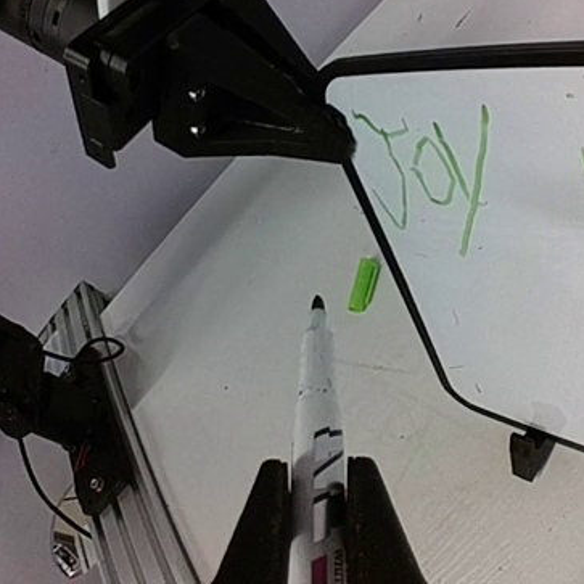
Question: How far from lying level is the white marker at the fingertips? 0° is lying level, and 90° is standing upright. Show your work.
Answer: Ends: upper (317, 296); lower (319, 583)
Axis, lower to upper (right, down, forward): [0.04, -0.56, 0.82]
Up: [-0.60, -0.45, -0.66]
Result: 18°

